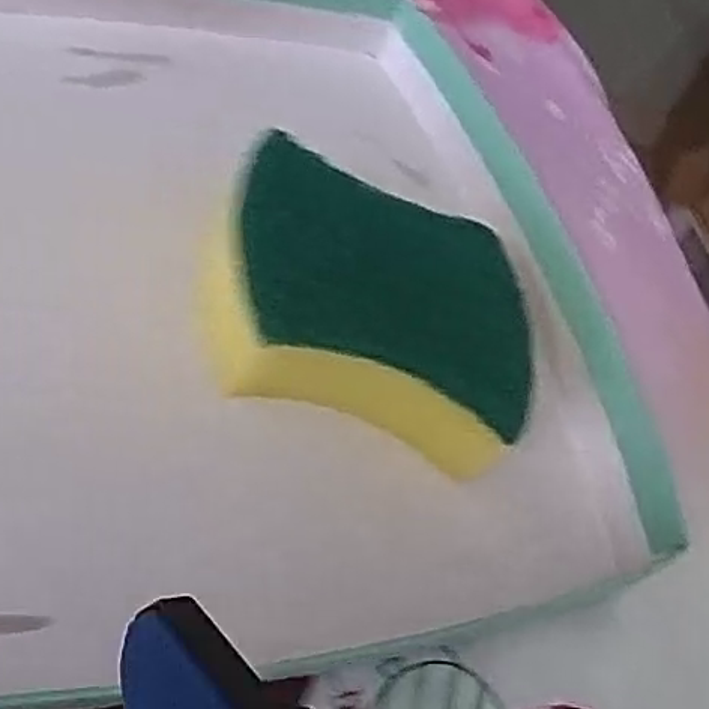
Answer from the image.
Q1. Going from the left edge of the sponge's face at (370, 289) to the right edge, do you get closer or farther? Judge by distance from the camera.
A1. farther

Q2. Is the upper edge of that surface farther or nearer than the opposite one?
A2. farther

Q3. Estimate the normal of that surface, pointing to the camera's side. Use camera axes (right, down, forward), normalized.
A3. x=0.51, y=-0.50, z=-0.70

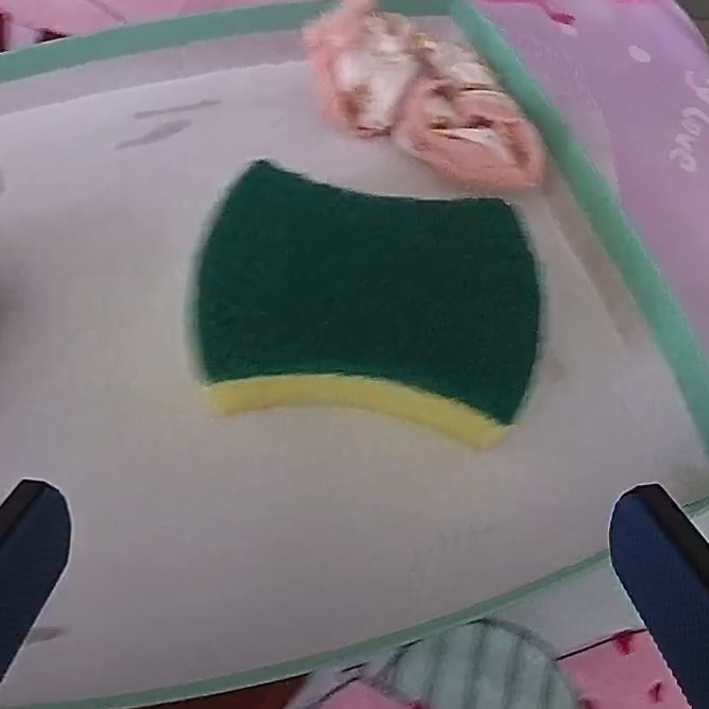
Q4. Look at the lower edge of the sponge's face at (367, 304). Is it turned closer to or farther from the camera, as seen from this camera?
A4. closer to the camera

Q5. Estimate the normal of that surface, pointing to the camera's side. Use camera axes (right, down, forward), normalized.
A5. x=0.10, y=-0.41, z=-0.91

